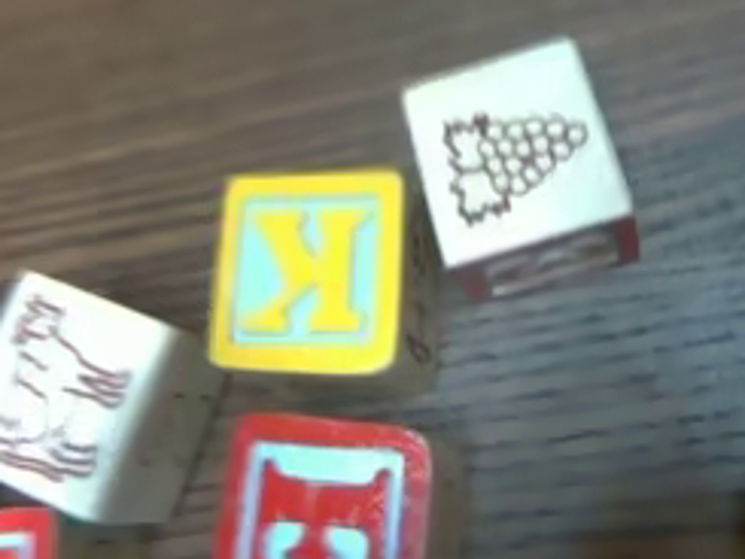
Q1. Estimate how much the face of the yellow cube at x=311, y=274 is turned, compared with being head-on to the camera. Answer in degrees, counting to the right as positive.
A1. -18

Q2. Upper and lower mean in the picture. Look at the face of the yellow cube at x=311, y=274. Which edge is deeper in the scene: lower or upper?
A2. the upper edge

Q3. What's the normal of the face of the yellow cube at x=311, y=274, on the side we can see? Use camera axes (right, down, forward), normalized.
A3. [-0.25, -0.21, -0.95]

